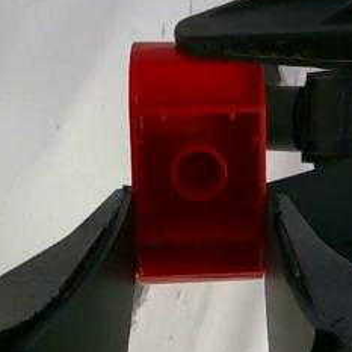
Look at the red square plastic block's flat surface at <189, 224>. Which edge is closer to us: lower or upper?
The upper edge
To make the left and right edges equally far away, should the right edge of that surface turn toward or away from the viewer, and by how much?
Turn it 3° toward the viewer
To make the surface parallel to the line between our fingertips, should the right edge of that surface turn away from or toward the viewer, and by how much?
Turn it 7° toward the viewer
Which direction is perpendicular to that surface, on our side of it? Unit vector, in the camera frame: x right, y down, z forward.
(0.02, 0.19, -0.98)
